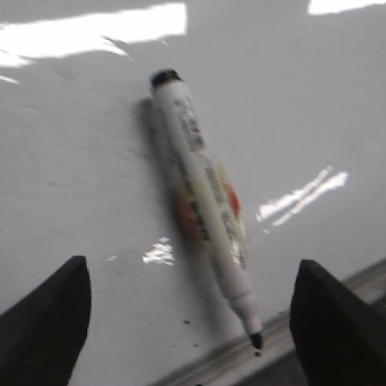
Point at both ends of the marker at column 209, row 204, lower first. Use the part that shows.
column 260, row 348 and column 162, row 70
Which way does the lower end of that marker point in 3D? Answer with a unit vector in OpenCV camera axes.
(0.33, 0.94, -0.02)
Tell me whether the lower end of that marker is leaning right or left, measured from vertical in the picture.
Right
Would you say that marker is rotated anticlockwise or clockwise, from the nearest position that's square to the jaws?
Anticlockwise
